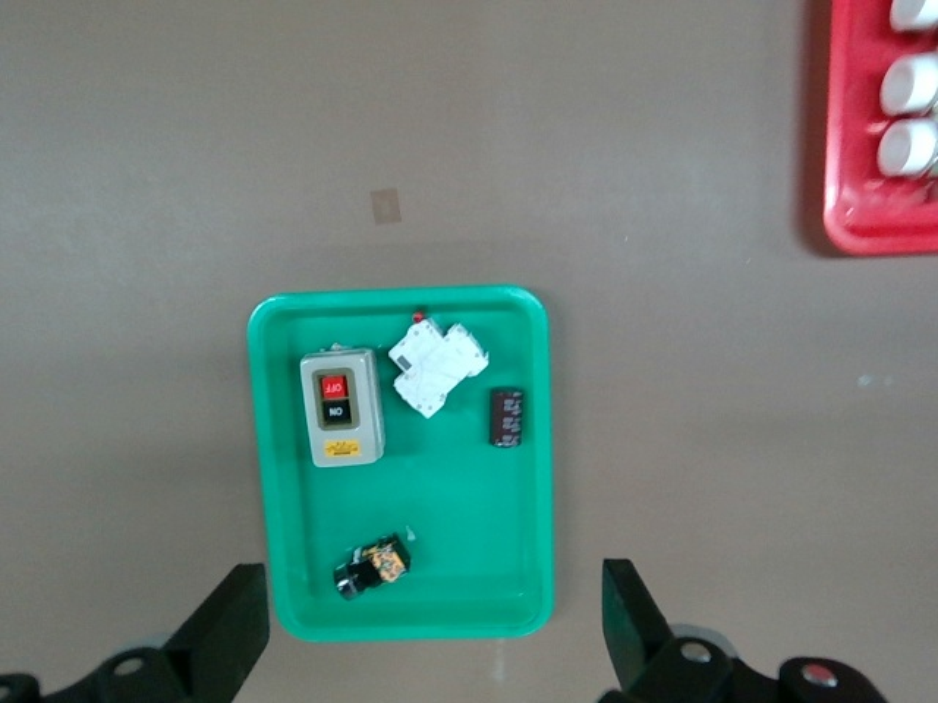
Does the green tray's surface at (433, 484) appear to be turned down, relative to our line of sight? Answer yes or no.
yes
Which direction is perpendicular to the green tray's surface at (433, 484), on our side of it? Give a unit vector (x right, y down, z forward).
[-0.03, 0.15, -0.99]
